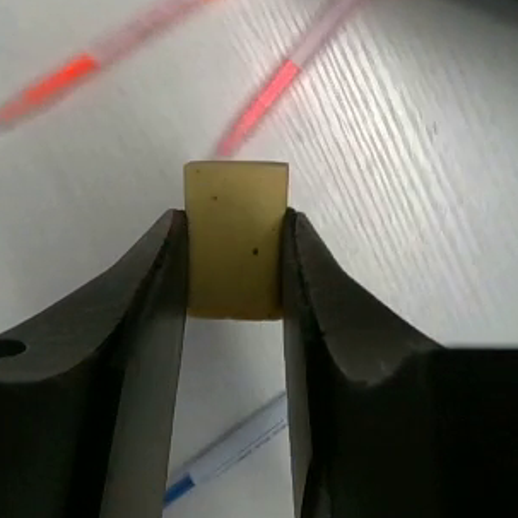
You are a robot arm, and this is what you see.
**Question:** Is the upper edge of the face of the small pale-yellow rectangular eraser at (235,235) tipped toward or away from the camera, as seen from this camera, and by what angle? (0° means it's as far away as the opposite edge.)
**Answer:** 4 deg toward

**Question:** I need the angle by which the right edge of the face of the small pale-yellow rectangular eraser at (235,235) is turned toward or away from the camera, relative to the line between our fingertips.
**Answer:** 1 deg away

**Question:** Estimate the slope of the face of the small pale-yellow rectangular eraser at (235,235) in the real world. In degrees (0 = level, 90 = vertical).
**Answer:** 1 deg

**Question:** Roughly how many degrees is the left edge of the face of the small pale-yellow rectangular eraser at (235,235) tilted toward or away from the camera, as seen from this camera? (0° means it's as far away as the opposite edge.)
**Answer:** 2 deg away

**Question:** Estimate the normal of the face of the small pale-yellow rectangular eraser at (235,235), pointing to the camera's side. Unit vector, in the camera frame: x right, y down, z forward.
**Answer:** (0.00, 0.10, -0.99)

